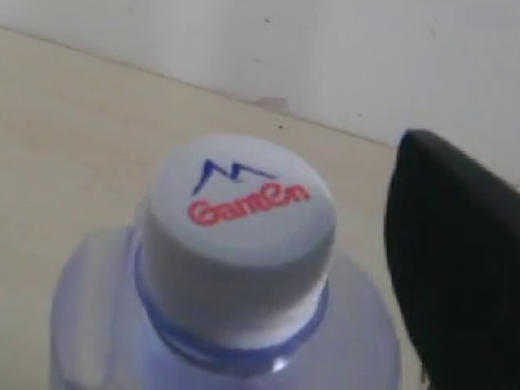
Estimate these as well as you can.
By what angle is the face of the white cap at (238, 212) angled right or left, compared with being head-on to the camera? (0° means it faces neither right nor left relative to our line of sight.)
Right by 9 degrees.
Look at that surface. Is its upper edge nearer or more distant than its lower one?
More distant.
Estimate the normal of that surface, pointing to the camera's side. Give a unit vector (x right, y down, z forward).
x=0.12, y=-0.73, z=-0.67
